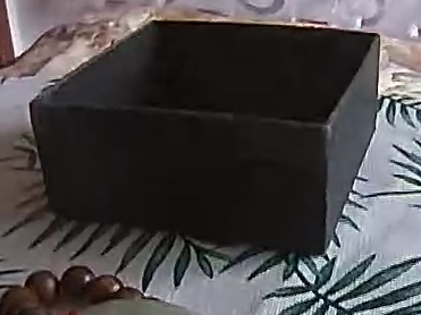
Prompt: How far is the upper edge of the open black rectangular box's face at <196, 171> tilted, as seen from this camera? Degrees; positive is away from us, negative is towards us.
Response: -30

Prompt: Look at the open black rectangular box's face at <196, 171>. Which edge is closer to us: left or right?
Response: Right.

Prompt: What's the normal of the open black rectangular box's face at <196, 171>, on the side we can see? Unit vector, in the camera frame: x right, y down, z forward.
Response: x=-0.37, y=0.44, z=-0.82

